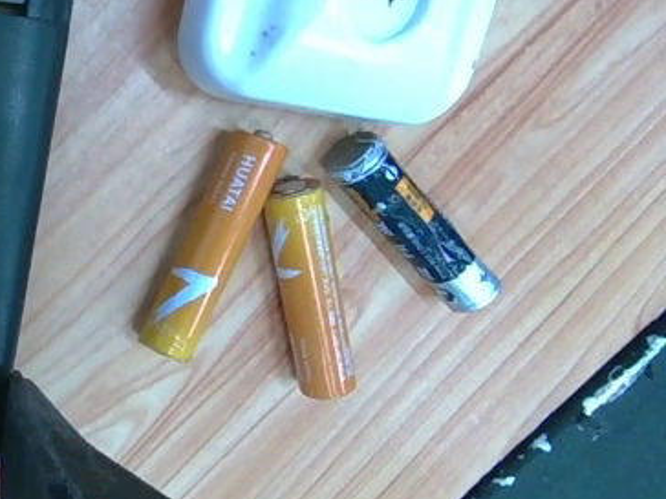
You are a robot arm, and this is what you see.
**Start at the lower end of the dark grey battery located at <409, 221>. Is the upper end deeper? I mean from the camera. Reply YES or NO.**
NO

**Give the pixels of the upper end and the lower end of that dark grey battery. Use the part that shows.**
<339, 141> and <483, 306>

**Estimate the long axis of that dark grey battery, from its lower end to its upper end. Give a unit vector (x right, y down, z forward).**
x=-0.54, y=-0.65, z=-0.53

